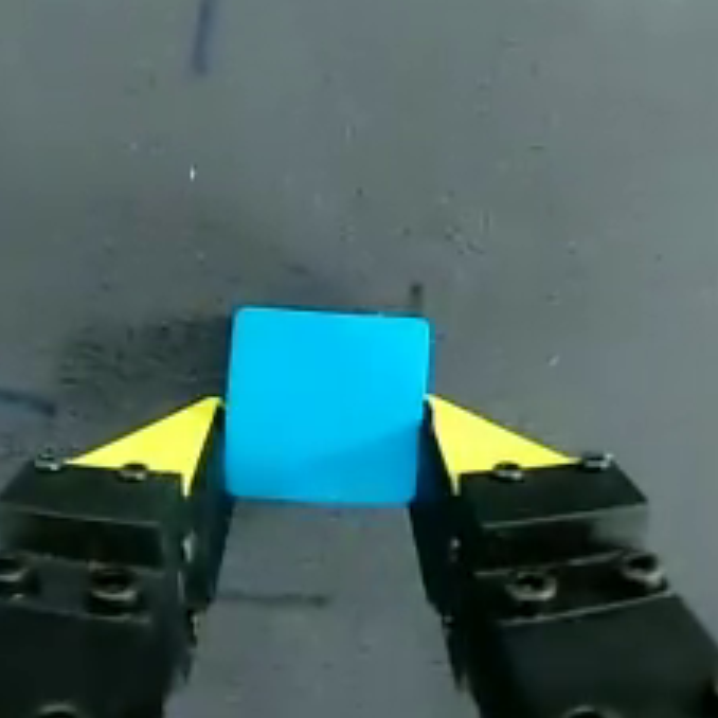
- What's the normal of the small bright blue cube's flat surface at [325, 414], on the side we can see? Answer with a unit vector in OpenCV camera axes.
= x=0.11, y=0.12, z=-0.99
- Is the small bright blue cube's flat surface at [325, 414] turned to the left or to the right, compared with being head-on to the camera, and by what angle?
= To the right by 4 degrees.
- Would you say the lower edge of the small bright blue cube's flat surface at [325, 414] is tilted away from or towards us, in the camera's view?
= Away from us.
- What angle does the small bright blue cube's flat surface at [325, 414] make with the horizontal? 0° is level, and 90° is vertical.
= 5 degrees.
